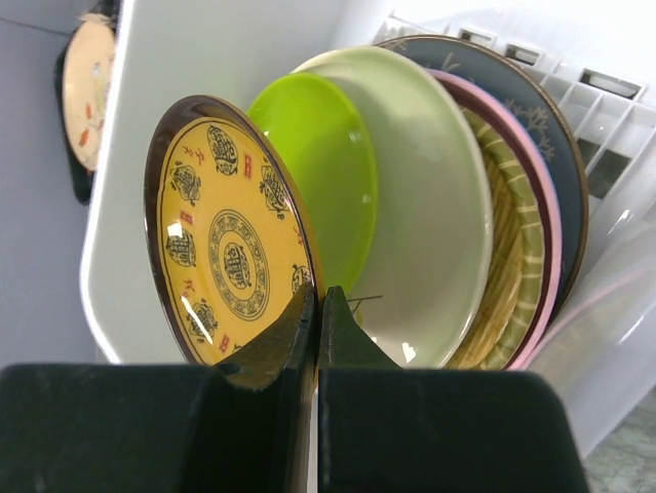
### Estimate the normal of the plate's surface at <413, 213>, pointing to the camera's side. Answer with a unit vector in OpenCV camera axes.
[-0.72, 0.09, -0.68]

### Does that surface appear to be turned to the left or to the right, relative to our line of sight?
left

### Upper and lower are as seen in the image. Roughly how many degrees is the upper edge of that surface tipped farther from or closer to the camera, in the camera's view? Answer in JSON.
{"direction": "closer", "degrees": 2}

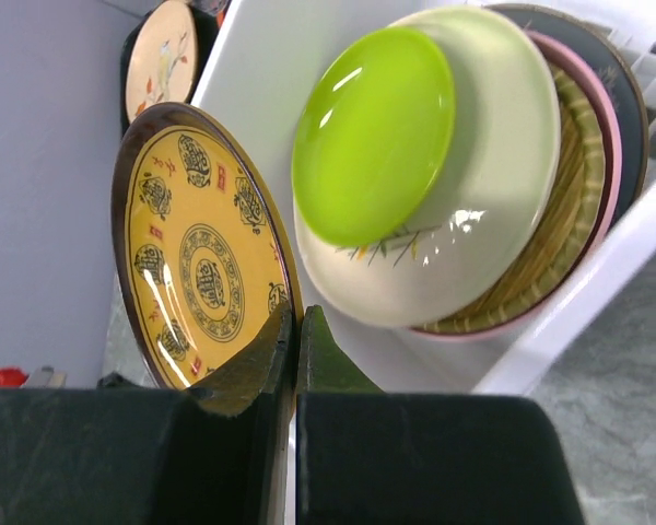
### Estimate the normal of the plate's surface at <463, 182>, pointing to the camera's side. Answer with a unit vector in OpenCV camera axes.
[-0.73, -0.06, -0.68]

